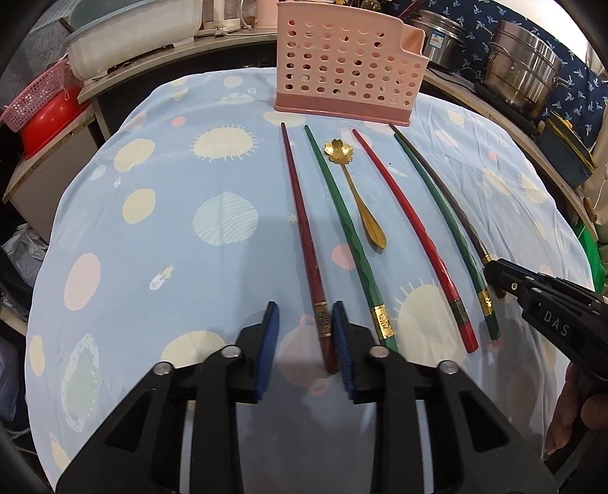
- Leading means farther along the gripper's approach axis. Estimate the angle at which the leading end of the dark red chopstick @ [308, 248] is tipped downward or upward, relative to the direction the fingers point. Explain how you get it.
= Ends: upper [282, 123]; lower [333, 374]
Axis, lower to upper (right, down, forward): [-0.16, -0.85, 0.51]
Fingers: [-0.01, -0.26, 0.96]
Result: 43° upward.
